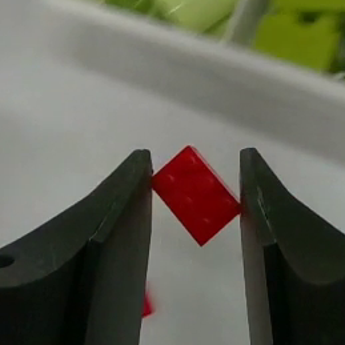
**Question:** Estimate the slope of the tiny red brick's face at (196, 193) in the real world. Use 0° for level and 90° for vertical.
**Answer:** 7 deg.

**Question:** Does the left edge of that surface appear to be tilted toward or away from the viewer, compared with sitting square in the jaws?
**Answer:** Away.

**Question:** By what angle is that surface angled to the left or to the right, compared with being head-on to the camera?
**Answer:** 12 deg left.

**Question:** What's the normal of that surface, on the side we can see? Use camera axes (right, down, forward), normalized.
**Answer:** [-0.25, -0.09, -0.96]

